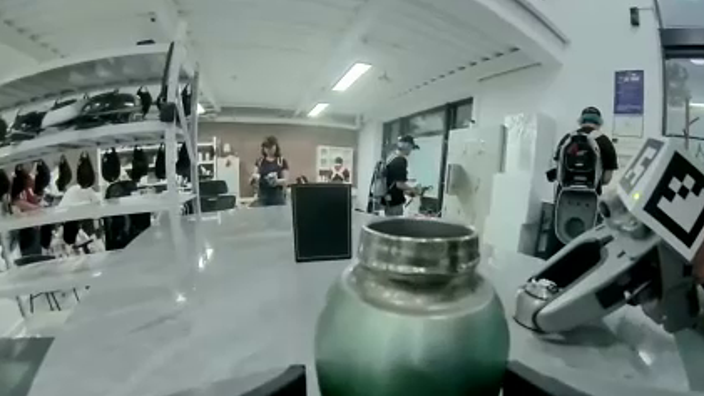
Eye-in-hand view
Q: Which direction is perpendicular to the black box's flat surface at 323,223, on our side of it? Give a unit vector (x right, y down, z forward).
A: [0.18, 0.07, -0.98]
